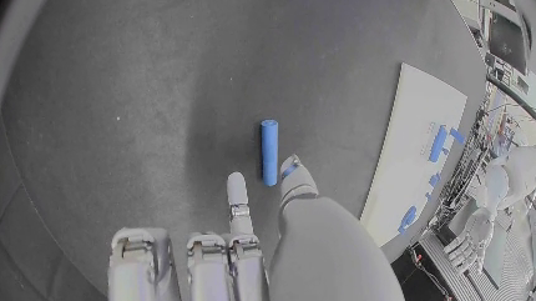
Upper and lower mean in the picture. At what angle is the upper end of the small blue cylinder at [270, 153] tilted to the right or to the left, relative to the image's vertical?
1 deg left
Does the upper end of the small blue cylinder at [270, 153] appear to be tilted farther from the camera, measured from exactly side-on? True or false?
false
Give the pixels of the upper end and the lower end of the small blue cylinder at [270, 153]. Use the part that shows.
[269, 120] and [270, 185]
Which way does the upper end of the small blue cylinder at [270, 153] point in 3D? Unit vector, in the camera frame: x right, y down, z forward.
[-0.03, -0.90, -0.44]
